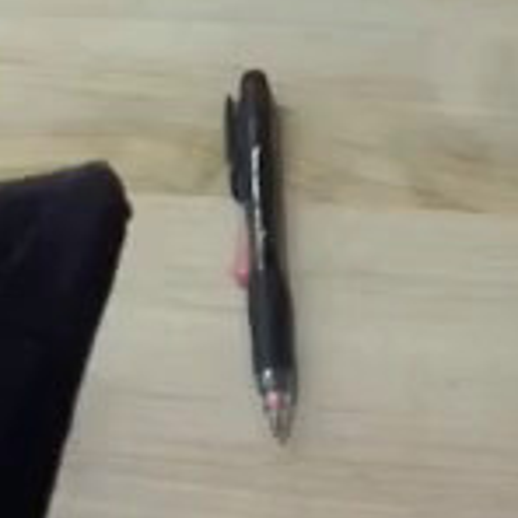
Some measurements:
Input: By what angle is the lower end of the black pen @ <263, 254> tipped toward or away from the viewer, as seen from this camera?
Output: toward by 43 deg
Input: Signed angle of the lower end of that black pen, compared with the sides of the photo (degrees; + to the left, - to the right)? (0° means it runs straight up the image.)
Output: -5
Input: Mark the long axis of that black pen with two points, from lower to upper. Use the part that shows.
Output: <281, 443> and <246, 72>
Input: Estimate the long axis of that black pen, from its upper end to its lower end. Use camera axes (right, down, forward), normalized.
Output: x=0.07, y=0.74, z=-0.67
